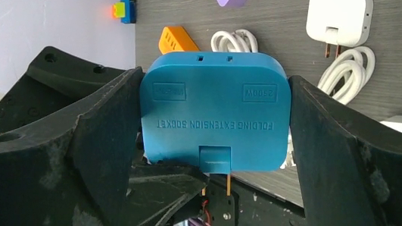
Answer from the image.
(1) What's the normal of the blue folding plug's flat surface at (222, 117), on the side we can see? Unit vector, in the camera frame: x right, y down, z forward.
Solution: [-0.12, 0.46, -0.88]
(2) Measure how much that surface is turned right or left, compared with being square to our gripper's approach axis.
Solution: left by 4°
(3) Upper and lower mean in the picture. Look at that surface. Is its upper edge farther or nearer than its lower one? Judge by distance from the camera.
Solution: nearer
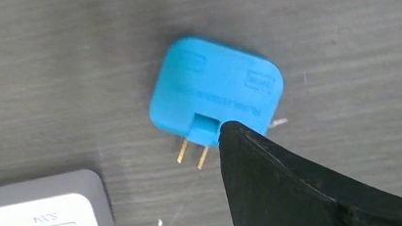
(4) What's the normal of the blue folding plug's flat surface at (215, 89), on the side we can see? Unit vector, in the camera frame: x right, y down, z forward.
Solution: [0.06, 0.28, -0.96]
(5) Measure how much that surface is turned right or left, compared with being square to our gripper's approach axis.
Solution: left by 11°
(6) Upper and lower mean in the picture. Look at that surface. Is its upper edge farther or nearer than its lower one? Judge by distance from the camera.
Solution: nearer
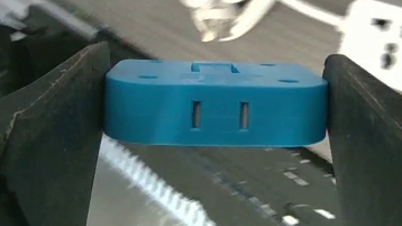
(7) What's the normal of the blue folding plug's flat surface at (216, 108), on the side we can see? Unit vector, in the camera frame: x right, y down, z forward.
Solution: [-0.06, 0.28, -0.96]
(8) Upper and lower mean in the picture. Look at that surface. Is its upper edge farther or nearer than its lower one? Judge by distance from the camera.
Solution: nearer
